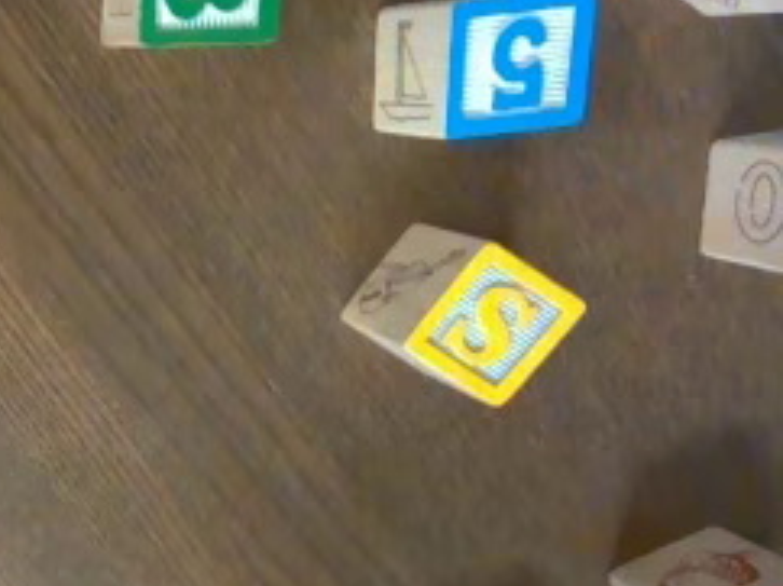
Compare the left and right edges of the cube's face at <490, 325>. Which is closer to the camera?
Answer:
the left edge
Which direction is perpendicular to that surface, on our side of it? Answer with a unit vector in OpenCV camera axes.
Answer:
[0.48, 0.21, -0.85]
